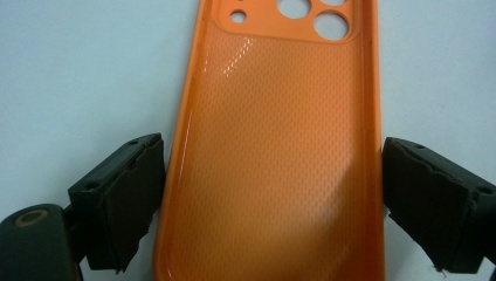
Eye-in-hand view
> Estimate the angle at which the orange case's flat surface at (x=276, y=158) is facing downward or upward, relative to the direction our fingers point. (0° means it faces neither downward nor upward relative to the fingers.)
up by 32 deg
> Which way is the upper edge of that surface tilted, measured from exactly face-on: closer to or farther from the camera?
farther
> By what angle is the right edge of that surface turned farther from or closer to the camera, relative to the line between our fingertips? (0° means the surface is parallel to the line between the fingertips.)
0 deg
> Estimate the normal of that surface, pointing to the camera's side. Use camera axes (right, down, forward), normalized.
(0.00, -0.25, -0.97)
